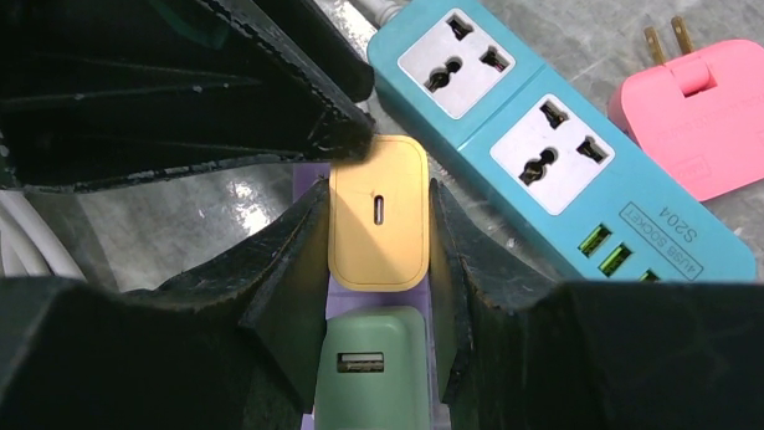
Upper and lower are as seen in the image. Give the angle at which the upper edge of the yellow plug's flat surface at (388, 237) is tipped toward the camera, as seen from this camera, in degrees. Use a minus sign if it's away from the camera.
-2

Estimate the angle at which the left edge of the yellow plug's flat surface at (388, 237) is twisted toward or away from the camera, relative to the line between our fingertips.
0°

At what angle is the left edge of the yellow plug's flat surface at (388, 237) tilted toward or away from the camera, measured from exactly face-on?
2° away from the camera

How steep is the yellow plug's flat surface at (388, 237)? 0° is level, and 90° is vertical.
3°

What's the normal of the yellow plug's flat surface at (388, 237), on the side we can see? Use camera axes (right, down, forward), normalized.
(-0.04, -0.08, -1.00)

